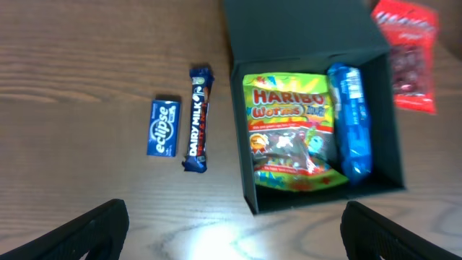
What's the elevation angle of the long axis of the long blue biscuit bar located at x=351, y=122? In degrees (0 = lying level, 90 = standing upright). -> 0 degrees
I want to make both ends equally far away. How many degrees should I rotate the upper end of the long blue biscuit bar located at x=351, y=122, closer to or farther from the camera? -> turn it farther from the camera by 3 degrees
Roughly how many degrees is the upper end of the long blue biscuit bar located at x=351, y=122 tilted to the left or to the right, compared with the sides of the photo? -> to the left by 9 degrees
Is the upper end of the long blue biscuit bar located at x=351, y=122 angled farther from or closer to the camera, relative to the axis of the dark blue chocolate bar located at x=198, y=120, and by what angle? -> closer to the camera by 8 degrees
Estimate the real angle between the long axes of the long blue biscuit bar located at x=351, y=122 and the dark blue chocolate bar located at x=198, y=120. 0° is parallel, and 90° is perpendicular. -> 14 degrees
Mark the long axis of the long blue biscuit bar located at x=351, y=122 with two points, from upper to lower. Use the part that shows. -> x=342, y=62 and x=360, y=183
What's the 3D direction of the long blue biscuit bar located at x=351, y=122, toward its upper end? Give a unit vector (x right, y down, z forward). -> x=-0.16, y=-0.99, z=-0.01
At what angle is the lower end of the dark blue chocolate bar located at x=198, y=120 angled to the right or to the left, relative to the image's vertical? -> to the left by 5 degrees
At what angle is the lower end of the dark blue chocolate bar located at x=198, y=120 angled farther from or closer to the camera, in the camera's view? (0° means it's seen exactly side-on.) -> closer to the camera by 3 degrees
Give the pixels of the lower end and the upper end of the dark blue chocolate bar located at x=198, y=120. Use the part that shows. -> x=194, y=172 and x=203, y=67
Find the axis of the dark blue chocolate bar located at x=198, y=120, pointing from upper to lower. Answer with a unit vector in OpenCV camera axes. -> x=-0.08, y=1.00, z=-0.02
